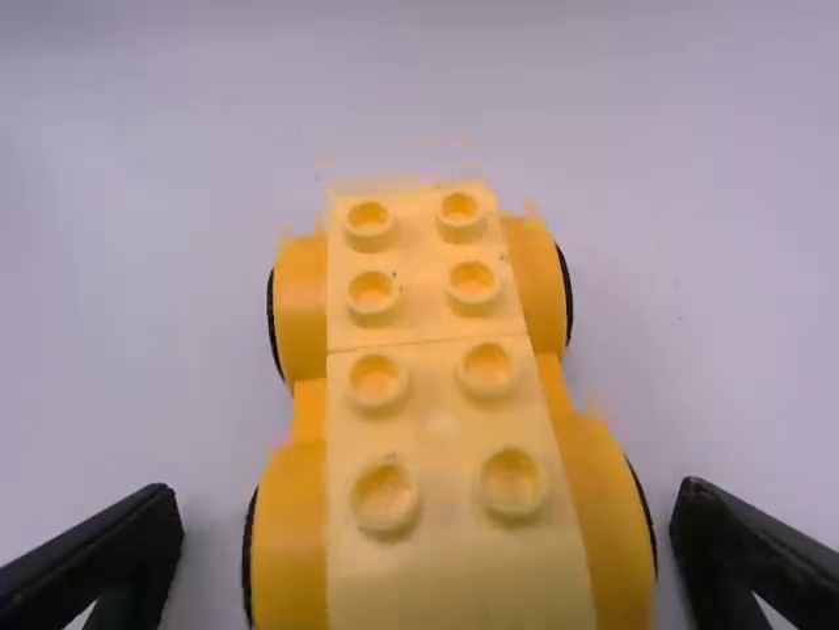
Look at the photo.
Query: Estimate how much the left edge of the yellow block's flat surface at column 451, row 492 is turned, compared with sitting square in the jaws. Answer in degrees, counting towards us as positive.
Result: -3
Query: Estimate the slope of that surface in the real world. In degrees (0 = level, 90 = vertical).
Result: 4°
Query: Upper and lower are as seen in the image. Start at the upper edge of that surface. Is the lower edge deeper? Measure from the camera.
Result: No
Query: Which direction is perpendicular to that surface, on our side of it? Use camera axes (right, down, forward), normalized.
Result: x=-0.08, y=-0.55, z=-0.83
